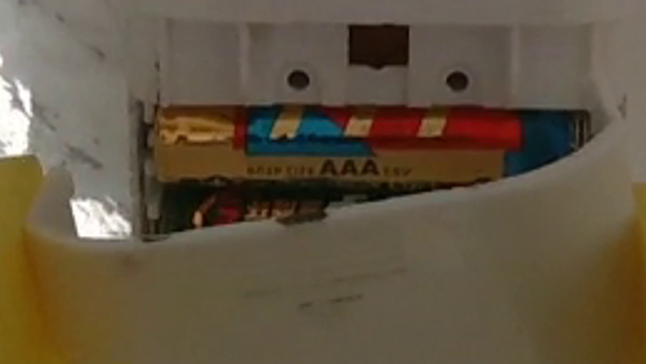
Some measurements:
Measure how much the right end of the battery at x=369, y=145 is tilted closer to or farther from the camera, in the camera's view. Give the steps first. Ends: right x=591, y=142; left x=150, y=148
Axis, left to right (right, down, forward): x=1.00, y=-0.01, z=-0.01
Result: farther from the camera by 2 degrees
